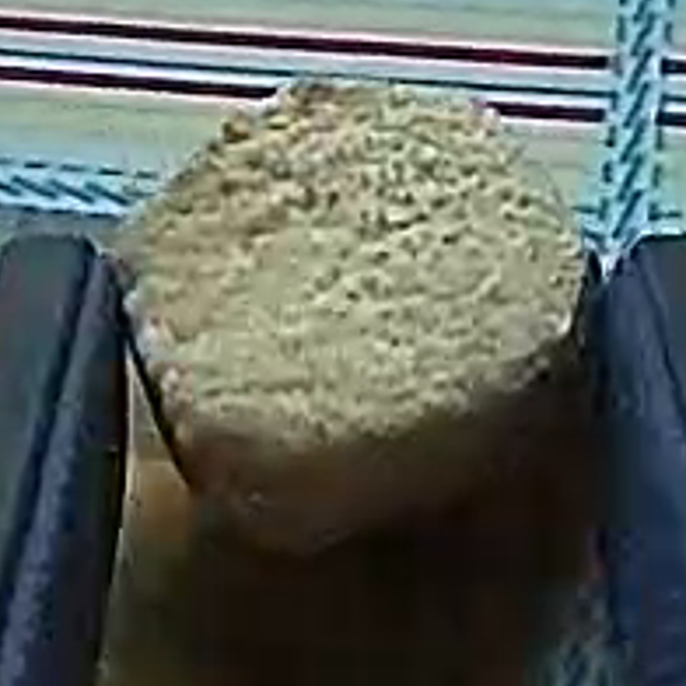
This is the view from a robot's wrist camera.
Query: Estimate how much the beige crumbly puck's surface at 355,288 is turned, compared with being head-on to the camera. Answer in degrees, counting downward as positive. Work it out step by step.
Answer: Normal (right, down, forward): (-0.05, -0.45, -0.89)
Result: -28
